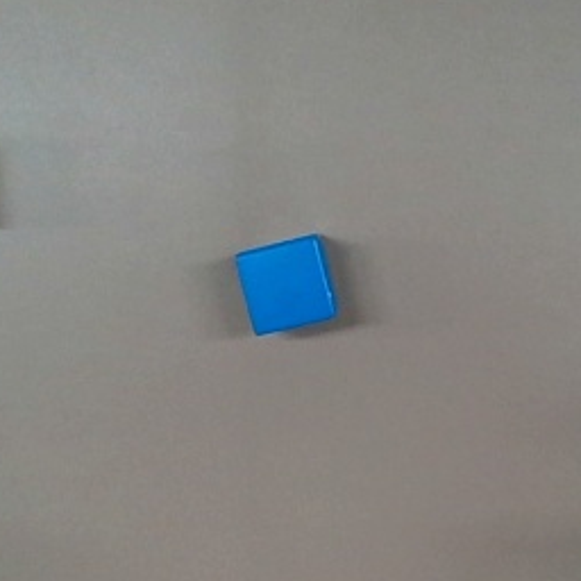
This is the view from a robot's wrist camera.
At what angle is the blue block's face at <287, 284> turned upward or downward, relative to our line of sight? 5 deg downward
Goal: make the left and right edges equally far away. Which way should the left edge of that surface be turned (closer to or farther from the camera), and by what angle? turn it 7 deg closer to the camera
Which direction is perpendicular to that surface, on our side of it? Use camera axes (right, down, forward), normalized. x=-0.12, y=0.08, z=-0.99
